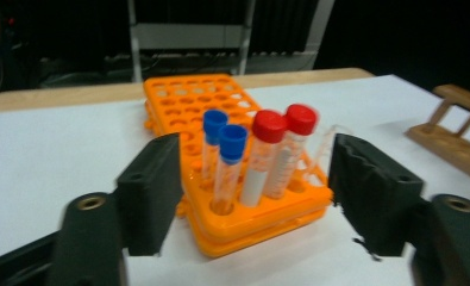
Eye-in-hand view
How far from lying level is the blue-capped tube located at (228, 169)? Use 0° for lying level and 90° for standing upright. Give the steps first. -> Ends: upper (235, 125); lower (220, 215)
Axis, lower to upper (right, down, forward): [0.12, -0.72, -0.68]
Up: [0.14, -0.79, -0.60]
Result: 84 deg
